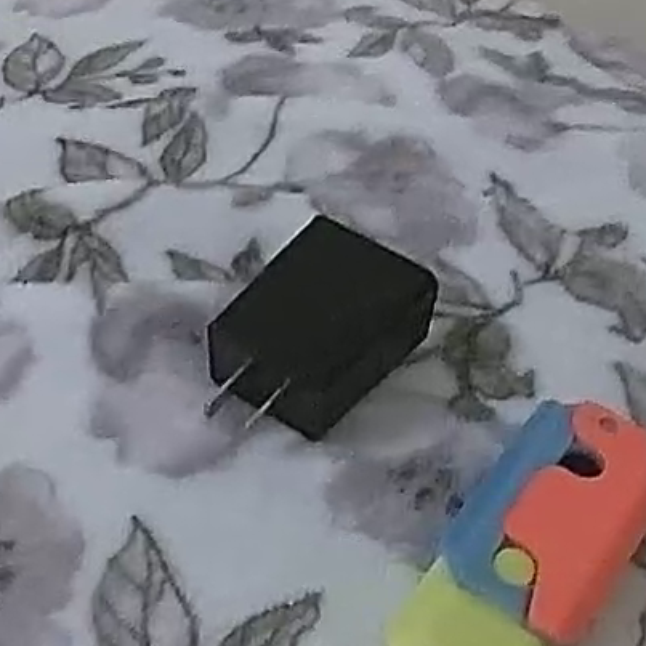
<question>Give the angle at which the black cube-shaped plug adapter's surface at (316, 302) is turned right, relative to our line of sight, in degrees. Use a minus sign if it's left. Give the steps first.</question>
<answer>Normal (right, down, forward): [0.00, -0.63, -0.78]
Result: -1</answer>
